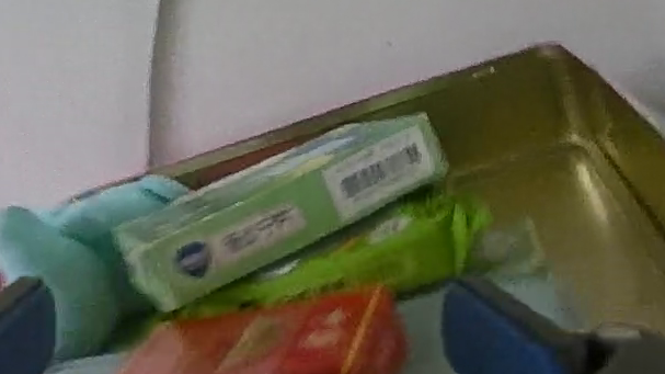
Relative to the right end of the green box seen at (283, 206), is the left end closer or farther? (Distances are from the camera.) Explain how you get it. Ends: left (130, 275); right (434, 134)
Axis, right to left (right, down, forward): [-0.86, 0.41, -0.32]
Result: Closer.
